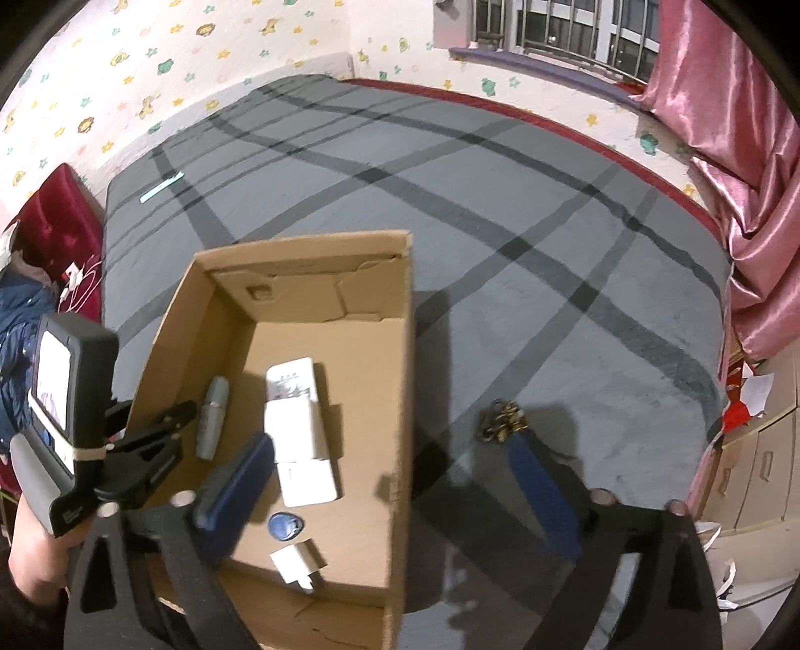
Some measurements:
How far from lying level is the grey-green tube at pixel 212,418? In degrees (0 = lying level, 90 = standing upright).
4 degrees.

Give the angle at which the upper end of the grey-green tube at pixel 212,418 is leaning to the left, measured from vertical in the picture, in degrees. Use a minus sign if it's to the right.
-12

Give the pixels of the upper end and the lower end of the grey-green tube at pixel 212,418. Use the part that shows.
222,376 and 204,460

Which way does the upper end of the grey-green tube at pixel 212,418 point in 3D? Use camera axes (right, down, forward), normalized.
[0.06, -0.86, 0.52]

